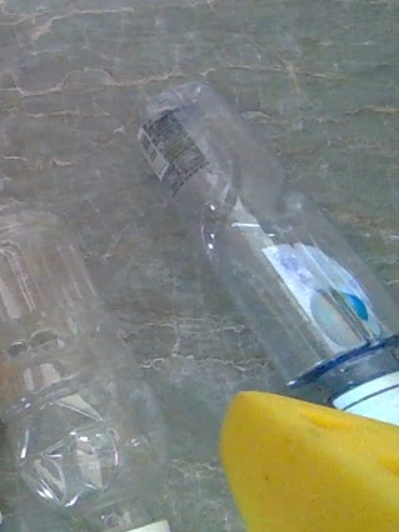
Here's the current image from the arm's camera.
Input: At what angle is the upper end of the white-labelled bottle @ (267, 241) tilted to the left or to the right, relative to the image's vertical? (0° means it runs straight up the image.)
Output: Left by 35°
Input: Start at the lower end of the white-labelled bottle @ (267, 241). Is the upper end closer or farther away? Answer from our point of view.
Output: Farther away
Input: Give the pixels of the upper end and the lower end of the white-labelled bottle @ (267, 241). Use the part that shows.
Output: (162, 92) and (395, 423)
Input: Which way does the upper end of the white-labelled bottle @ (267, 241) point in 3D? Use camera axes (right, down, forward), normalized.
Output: x=-0.46, y=-0.84, z=0.29
